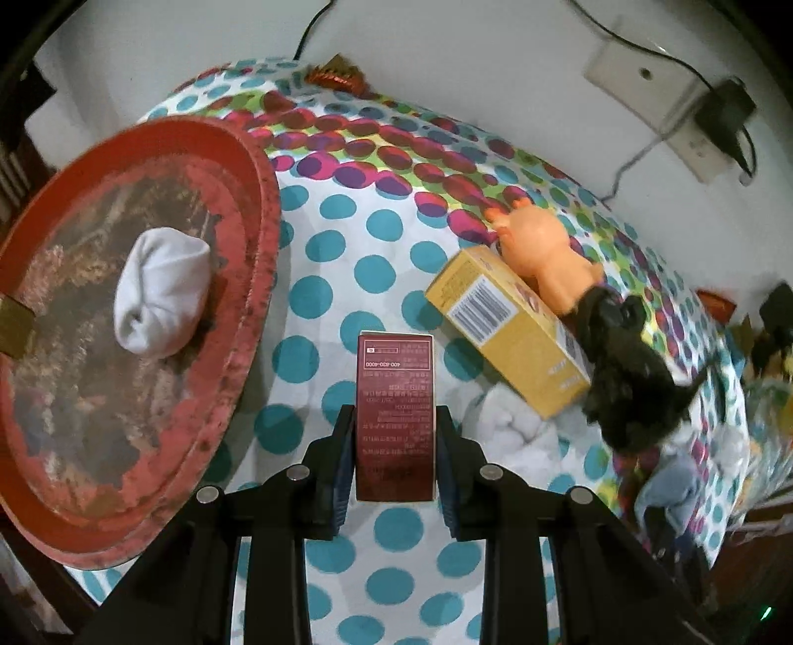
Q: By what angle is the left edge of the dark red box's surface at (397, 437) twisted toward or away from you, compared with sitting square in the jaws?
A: 6 degrees toward
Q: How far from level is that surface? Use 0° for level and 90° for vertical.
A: 4 degrees
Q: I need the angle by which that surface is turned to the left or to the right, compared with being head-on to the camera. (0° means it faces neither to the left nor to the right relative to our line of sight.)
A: 7 degrees right
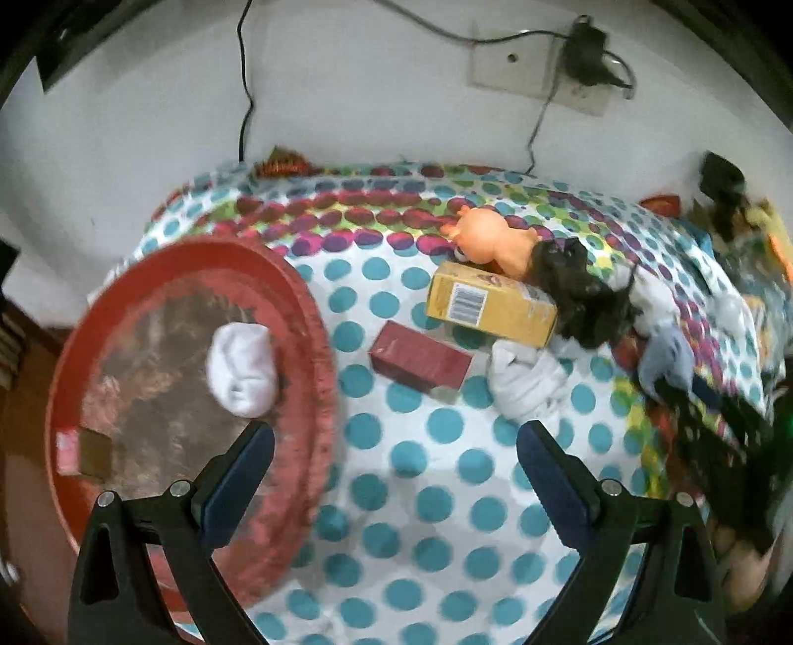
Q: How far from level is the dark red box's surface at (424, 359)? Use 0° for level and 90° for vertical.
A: 1 degree
